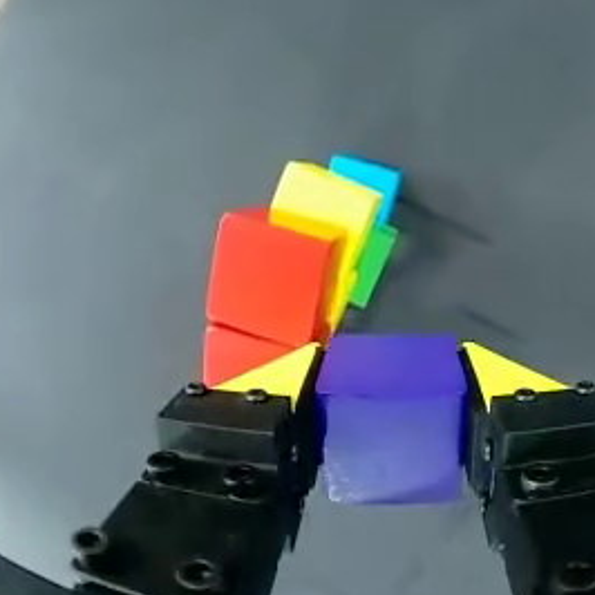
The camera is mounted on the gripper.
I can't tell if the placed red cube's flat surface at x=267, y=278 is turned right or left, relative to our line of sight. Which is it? Left.
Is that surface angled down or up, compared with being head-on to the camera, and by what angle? 11° down.
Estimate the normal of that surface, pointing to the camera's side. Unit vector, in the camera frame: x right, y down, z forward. (-0.28, 0.22, -0.94)
